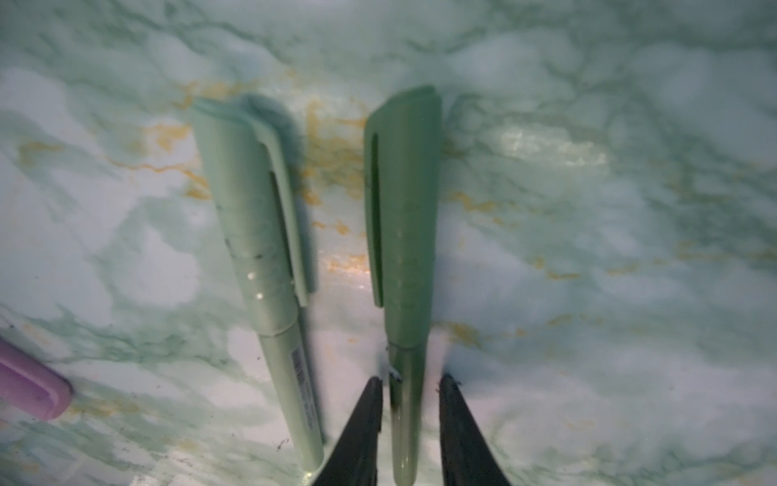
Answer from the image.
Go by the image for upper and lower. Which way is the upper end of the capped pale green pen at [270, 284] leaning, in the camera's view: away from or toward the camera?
Toward.

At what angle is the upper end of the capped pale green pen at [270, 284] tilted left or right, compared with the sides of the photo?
13° left.

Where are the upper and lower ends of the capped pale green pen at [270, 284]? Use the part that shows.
[229, 103] and [313, 473]

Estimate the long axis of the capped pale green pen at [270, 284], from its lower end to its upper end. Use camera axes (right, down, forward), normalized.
x=0.01, y=-0.87, z=-0.49

